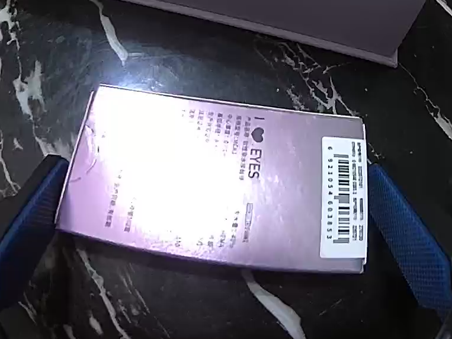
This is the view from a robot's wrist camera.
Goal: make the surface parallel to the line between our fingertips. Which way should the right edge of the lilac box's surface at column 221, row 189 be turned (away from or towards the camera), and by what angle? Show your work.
Normal (right, down, forward): x=0.03, y=-0.32, z=-0.95
Line between the fingertips: x=1.00, y=0.00, z=0.04
Result: turn it away from the camera by 1 deg

